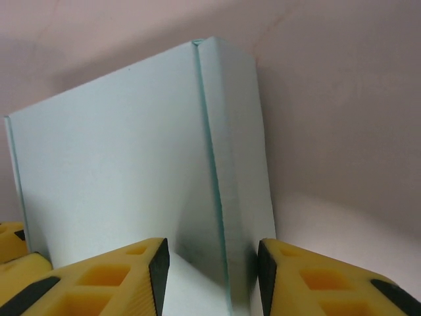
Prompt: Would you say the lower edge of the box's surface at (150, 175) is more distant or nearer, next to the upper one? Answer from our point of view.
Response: More distant.

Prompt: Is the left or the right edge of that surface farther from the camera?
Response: Left.

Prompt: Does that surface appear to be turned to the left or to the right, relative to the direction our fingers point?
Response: Left.

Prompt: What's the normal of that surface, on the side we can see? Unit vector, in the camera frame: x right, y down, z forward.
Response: (-0.50, 0.10, -0.86)

